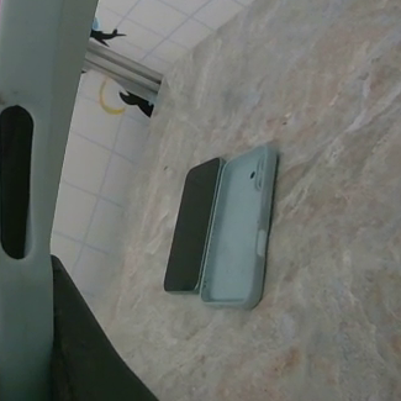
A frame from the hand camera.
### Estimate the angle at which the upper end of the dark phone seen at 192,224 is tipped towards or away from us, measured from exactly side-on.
18 degrees away

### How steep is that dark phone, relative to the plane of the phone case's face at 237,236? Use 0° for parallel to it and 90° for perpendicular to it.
1 degree

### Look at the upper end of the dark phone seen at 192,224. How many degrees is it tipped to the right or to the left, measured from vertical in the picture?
11 degrees right

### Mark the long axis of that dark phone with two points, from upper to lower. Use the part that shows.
206,155 and 178,295

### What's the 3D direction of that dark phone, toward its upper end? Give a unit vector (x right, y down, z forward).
x=0.19, y=-0.92, z=0.35

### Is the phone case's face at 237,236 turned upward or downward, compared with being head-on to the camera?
up

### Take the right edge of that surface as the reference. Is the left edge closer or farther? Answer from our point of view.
farther

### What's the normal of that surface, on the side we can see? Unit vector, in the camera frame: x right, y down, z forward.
x=-0.82, y=-0.36, z=-0.44

